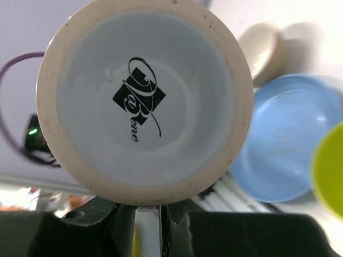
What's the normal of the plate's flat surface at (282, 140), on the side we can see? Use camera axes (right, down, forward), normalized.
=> x=-0.88, y=-0.24, z=-0.40
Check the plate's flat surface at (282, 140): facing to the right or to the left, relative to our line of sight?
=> left
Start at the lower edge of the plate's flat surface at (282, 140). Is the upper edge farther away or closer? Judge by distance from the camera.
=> farther away
